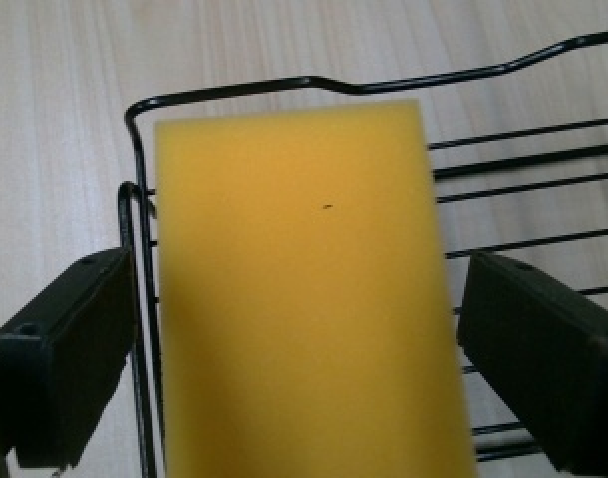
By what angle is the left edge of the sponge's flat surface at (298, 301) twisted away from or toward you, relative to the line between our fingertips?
3 degrees away from me
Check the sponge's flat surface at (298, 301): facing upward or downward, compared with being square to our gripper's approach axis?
Upward
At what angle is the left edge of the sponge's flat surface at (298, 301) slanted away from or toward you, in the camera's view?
3 degrees toward me
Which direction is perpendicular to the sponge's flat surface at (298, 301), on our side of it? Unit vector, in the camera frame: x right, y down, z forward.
[0.07, -0.19, -0.98]
